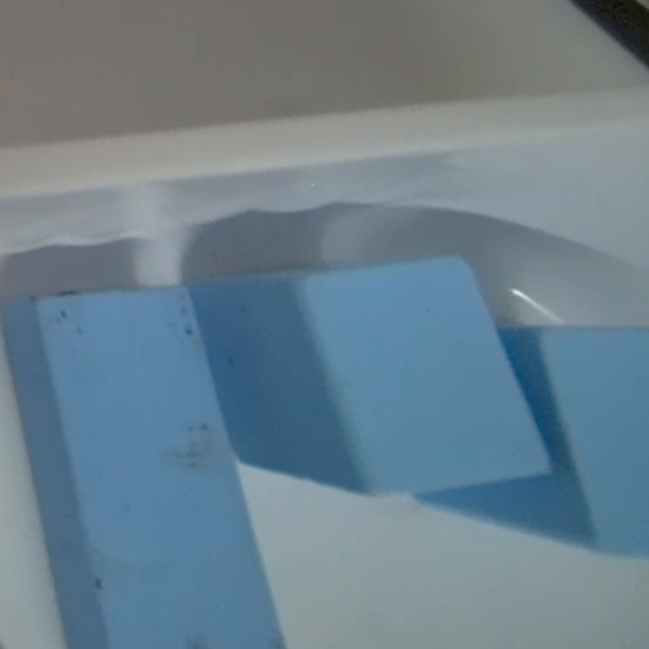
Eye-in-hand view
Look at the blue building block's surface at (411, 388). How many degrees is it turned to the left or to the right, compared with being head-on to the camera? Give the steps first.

Normal (right, down, forward): (0.60, -0.03, -0.80)
Result: 40° right.

